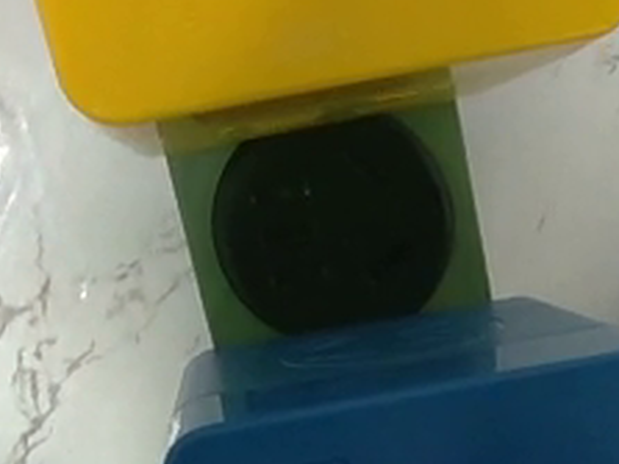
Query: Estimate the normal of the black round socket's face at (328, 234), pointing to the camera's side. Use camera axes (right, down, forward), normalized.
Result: x=0.04, y=0.07, z=-1.00
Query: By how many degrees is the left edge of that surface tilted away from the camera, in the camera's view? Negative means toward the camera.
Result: -3
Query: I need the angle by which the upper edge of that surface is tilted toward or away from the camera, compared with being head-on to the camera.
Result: toward by 4°
